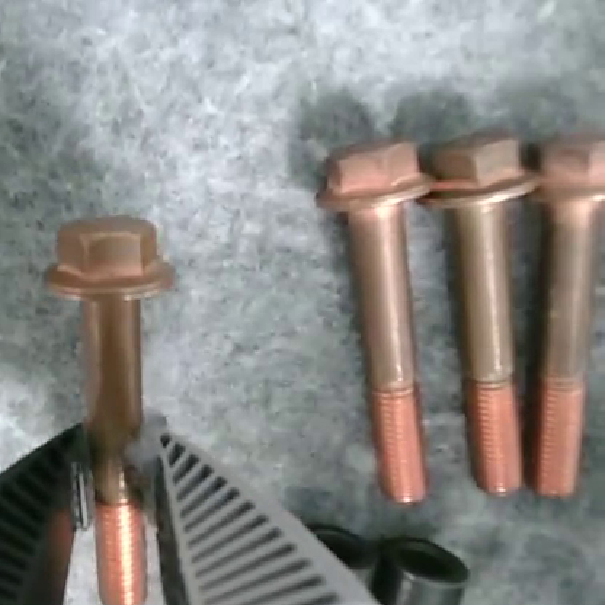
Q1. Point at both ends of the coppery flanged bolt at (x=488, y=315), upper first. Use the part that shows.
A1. (x=474, y=135) and (x=500, y=495)

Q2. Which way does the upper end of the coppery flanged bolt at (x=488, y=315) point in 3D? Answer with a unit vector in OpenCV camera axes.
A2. [-0.17, -0.92, -0.35]

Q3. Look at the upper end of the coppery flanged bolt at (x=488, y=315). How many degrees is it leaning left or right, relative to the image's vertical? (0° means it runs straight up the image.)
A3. left by 4 degrees

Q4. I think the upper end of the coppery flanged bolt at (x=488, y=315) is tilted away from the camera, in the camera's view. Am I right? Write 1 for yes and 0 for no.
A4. 0

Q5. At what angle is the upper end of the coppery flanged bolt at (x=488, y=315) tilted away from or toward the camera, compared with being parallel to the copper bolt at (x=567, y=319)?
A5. toward by 3 degrees

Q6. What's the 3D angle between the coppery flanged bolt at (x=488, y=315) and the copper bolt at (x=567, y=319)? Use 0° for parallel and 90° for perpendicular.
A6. 5 degrees

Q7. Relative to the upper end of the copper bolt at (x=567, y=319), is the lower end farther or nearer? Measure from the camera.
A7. farther

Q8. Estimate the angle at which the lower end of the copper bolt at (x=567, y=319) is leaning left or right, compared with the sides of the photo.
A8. left by 3 degrees

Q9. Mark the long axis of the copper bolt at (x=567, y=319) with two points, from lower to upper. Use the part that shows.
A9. (x=557, y=497) and (x=576, y=136)

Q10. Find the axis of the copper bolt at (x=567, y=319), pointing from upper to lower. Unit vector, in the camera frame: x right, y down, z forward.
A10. [0.09, 0.94, 0.33]

